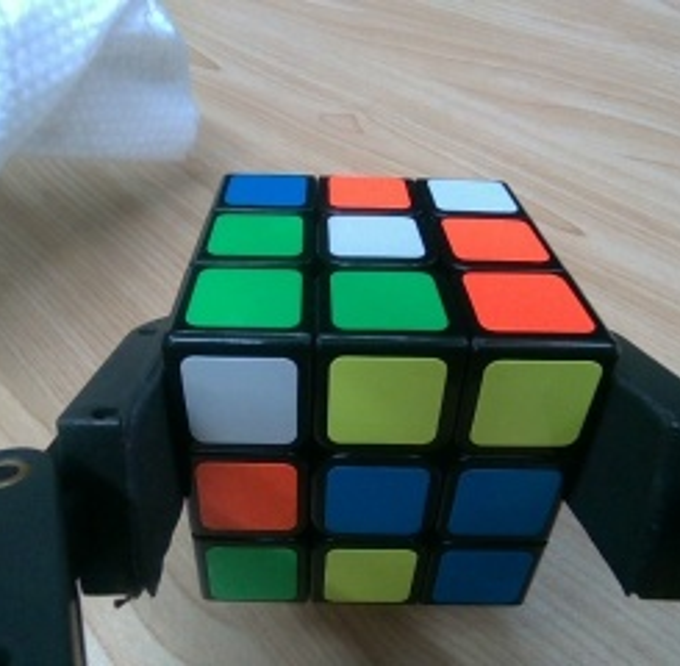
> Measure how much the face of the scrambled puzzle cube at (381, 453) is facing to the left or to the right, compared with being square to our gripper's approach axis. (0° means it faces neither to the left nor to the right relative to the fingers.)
0°
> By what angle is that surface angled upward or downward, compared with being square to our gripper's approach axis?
down by 17°
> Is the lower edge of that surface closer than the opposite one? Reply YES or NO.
NO
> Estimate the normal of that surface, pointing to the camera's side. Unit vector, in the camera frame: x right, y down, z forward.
[0.04, 0.58, -0.82]
